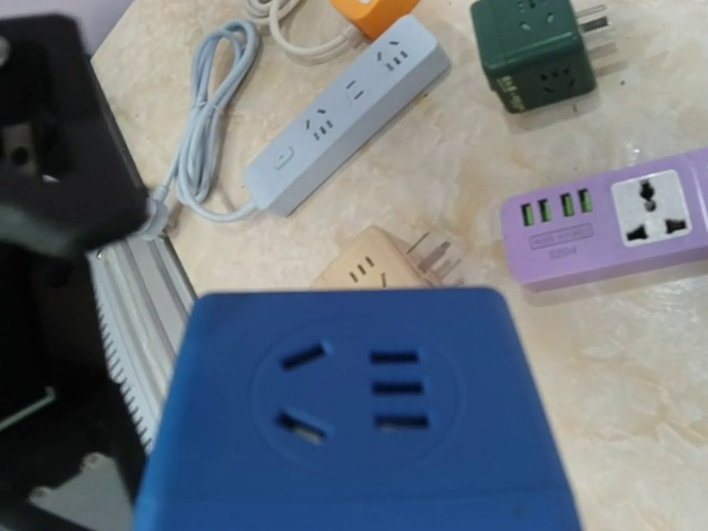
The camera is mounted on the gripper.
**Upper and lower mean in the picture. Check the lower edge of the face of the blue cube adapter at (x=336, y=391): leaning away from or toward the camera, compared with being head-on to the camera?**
Toward.

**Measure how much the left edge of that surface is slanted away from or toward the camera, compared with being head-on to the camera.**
0°.

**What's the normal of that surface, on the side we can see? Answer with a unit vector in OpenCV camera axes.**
[0.02, -0.79, -0.61]

